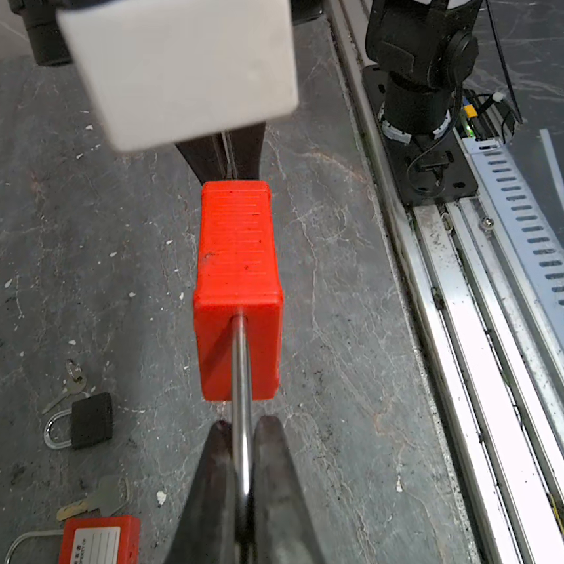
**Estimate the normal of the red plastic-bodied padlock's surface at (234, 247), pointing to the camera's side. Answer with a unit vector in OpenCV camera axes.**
(0.04, -0.70, -0.72)

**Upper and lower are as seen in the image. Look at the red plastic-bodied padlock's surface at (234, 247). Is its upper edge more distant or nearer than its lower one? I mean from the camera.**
More distant

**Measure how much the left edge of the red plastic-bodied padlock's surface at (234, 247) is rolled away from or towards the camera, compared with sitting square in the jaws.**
Away from the camera by 1°

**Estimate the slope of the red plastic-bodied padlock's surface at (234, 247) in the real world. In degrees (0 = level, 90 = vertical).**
17°

